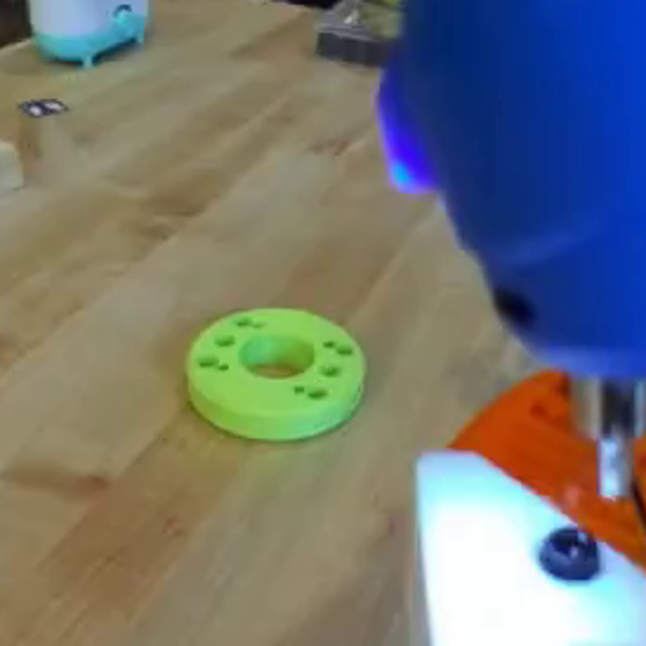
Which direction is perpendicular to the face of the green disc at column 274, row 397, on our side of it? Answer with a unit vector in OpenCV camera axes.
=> x=0.06, y=-0.82, z=-0.57
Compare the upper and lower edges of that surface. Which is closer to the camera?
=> the lower edge
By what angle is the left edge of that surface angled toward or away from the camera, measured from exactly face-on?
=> toward the camera by 2 degrees
